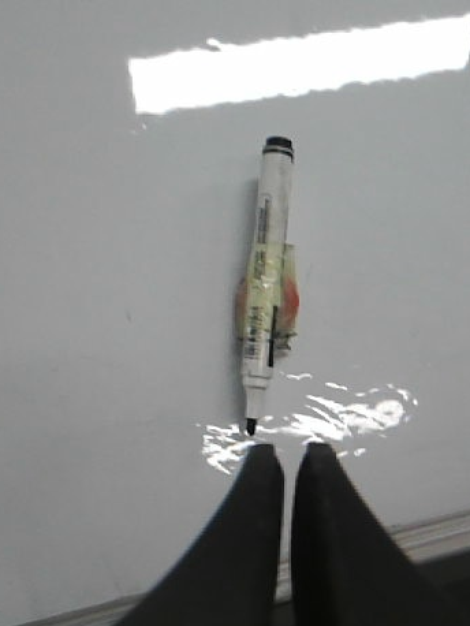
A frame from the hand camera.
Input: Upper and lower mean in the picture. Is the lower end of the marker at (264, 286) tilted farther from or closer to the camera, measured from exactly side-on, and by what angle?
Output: 9° closer to the camera
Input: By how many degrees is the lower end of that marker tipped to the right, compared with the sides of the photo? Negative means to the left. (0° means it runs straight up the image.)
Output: -6
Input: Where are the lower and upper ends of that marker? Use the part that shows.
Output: (249, 433) and (280, 137)
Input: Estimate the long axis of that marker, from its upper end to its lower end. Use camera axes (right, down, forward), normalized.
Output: [-0.11, 0.99, -0.10]
